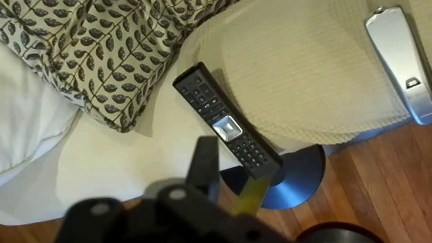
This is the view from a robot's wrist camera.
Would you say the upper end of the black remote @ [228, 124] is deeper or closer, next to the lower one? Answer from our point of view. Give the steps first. Ends: upper [184, 70]; lower [271, 177]
Axis, lower to upper (right, down, forward): (-0.61, -0.74, -0.30)
Result: closer
